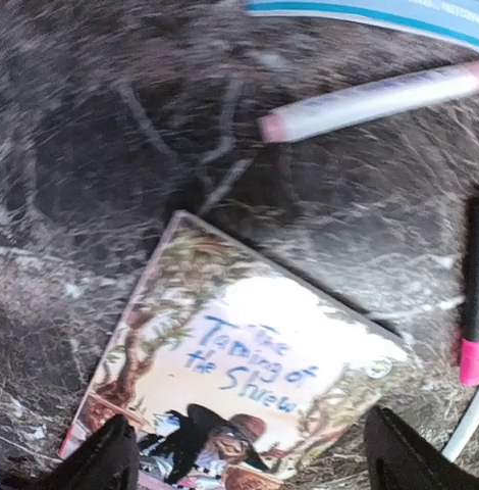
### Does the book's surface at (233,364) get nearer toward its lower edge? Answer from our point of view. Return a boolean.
false

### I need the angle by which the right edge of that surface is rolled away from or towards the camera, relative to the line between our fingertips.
2 deg towards

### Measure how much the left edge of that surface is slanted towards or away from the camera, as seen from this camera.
5 deg away

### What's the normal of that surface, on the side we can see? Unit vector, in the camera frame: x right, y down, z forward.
(-0.06, 0.25, -0.97)

